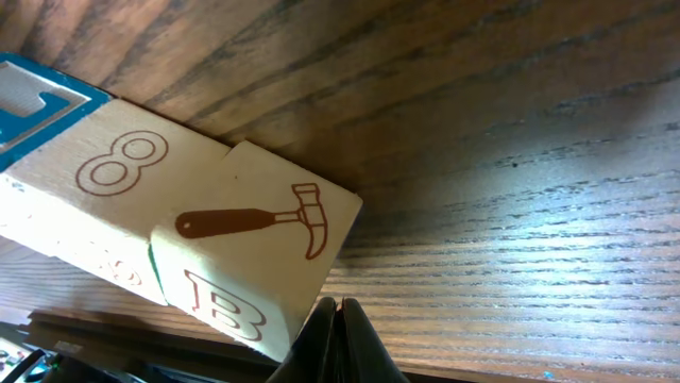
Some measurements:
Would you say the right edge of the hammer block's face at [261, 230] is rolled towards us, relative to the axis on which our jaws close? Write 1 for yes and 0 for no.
0
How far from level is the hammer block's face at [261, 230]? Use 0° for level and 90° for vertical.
82 degrees.
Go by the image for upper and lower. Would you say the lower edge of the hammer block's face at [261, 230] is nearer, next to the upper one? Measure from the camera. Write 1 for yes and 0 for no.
1
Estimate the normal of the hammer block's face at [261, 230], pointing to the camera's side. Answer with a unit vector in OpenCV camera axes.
[0.18, -0.52, -0.83]
